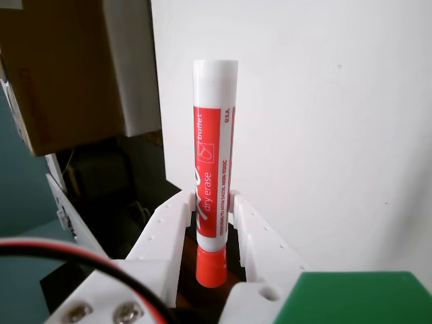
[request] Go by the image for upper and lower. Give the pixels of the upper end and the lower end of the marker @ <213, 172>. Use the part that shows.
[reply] <216, 60> and <211, 287>
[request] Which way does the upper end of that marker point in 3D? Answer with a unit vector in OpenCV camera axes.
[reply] [0.02, -0.91, -0.41]
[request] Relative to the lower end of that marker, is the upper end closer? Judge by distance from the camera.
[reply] yes
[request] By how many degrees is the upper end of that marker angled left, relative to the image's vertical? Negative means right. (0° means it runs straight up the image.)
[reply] -1
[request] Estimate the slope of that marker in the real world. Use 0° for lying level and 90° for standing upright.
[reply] 2 degrees
